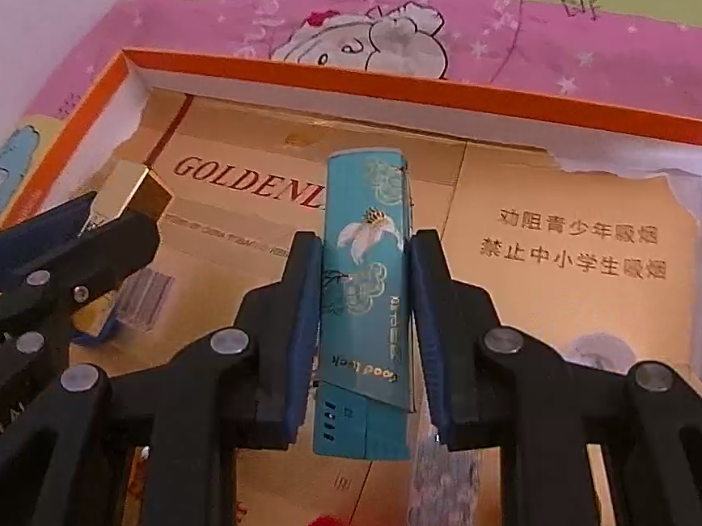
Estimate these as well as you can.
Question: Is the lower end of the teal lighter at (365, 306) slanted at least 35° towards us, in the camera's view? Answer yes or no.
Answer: no

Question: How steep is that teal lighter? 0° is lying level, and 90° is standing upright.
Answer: 7°

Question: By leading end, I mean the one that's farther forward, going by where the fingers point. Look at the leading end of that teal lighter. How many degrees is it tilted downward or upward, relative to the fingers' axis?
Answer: 40° upward

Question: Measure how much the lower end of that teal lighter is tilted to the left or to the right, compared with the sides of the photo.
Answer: 2° to the right

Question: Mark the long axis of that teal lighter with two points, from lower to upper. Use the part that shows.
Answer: (370, 460) and (360, 149)

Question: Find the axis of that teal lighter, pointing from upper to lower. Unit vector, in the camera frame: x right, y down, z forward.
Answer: x=0.01, y=0.95, z=-0.31

